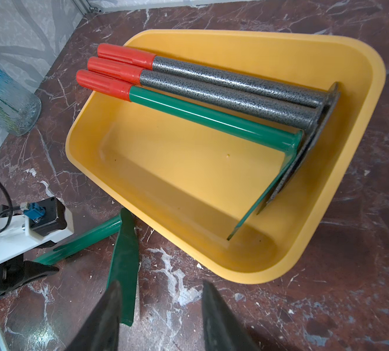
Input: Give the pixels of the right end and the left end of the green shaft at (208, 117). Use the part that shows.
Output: (298, 145) and (129, 92)
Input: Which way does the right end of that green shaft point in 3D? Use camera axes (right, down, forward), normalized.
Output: x=0.91, y=0.37, z=-0.19
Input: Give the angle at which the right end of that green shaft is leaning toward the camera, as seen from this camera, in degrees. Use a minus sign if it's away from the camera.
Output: 15
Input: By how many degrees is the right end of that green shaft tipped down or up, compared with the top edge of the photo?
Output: down by 17°
